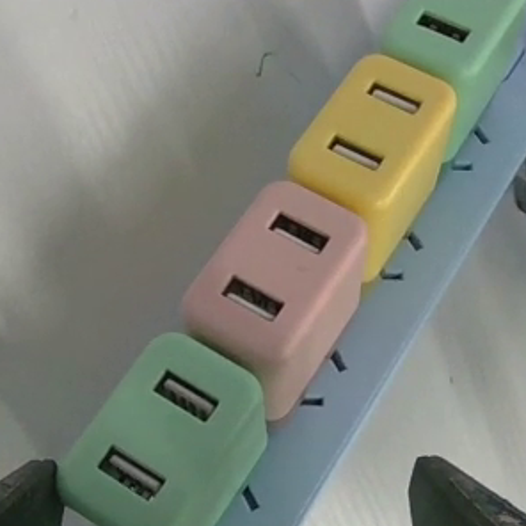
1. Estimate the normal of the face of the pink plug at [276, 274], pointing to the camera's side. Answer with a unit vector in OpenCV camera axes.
x=0.04, y=-0.47, z=-0.88
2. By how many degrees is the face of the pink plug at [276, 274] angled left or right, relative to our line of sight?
right by 3 deg
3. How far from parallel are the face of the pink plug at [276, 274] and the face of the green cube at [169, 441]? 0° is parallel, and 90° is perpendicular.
1 deg
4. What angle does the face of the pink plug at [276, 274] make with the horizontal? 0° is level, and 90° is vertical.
44 deg
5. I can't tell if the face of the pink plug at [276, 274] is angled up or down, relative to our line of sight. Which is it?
up
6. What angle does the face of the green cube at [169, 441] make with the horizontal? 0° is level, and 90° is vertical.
43 deg
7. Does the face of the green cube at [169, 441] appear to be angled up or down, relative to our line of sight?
up
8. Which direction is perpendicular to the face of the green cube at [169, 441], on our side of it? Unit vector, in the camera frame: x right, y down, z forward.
x=0.05, y=-0.48, z=-0.87
